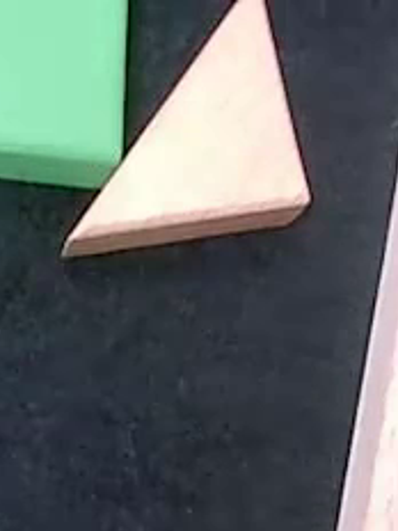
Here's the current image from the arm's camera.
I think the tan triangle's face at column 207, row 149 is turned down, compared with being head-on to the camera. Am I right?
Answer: Nope.
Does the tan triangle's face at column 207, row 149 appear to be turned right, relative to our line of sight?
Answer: Yep.
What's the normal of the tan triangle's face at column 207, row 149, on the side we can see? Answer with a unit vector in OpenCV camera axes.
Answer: x=0.24, y=-0.36, z=-0.90
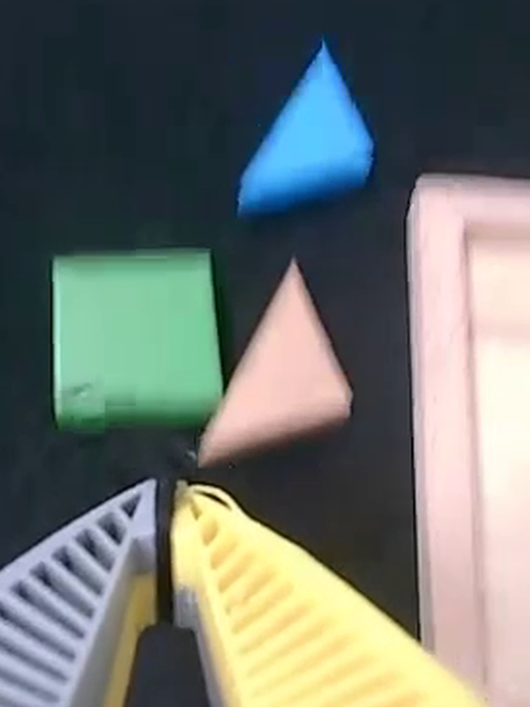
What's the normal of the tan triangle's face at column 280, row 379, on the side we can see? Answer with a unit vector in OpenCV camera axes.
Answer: x=0.04, y=-0.42, z=-0.91
